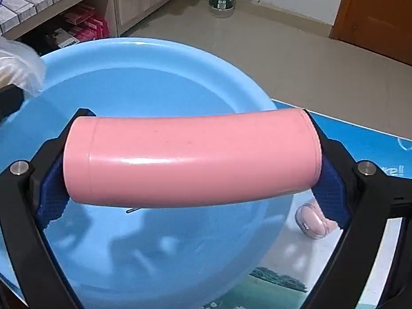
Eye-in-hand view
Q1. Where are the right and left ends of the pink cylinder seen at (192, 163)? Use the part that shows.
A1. (320, 145) and (63, 161)

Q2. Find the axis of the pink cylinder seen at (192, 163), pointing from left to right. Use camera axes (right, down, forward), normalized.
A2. [0.99, -0.07, 0.13]

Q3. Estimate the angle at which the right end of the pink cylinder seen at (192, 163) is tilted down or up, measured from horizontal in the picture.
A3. 4° up.

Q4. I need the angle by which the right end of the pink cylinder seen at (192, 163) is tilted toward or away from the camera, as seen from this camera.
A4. 5° away.

